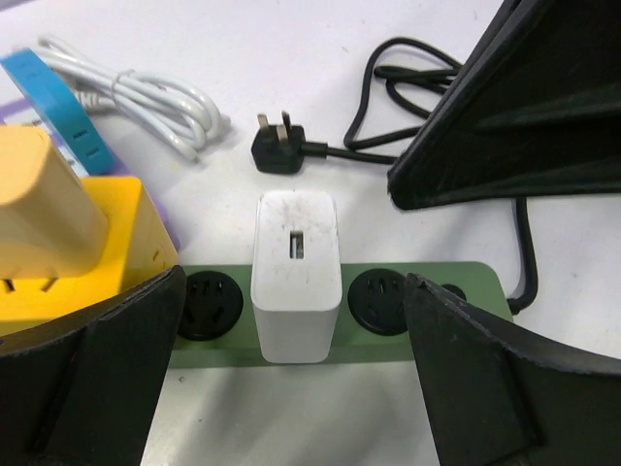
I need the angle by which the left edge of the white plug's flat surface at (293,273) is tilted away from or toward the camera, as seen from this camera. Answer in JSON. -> {"direction": "toward", "degrees": 1}
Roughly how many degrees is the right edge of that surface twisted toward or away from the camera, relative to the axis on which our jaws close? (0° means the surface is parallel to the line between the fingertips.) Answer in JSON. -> {"direction": "away", "degrees": 3}
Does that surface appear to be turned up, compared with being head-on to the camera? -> yes
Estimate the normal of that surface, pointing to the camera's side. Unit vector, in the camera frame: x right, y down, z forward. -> [0.06, -0.59, -0.81]
